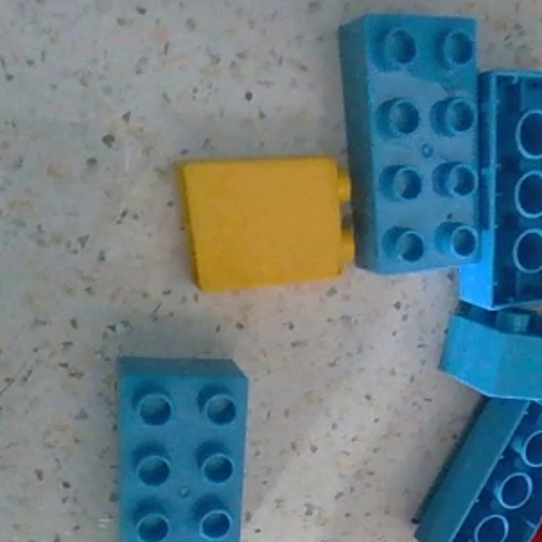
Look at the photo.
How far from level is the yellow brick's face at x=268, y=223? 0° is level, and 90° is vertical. 1 deg
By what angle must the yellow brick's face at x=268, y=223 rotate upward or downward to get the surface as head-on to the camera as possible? Turn it up by 4 deg
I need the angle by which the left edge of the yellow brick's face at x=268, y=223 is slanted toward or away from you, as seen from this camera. Toward by 13 deg
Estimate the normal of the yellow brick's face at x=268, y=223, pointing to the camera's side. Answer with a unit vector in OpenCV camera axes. x=0.23, y=0.13, z=-0.96
